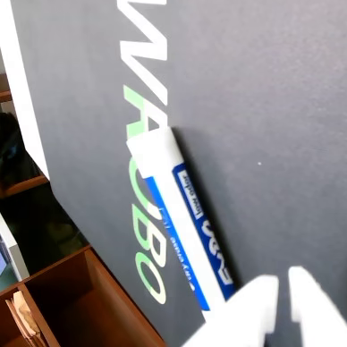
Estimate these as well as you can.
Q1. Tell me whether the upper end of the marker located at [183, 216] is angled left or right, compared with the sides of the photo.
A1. Left

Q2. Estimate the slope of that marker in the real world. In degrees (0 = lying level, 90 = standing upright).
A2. 1°

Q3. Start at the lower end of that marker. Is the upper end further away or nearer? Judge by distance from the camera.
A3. Nearer

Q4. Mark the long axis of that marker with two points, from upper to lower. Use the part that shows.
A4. [148, 131] and [221, 308]

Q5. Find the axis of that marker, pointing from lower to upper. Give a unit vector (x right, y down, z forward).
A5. [-0.38, -0.92, -0.07]

